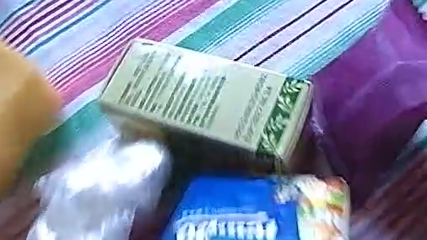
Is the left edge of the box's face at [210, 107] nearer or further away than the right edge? further away
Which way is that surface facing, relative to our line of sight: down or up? up
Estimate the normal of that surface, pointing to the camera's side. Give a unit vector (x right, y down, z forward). [-0.18, -0.47, -0.87]
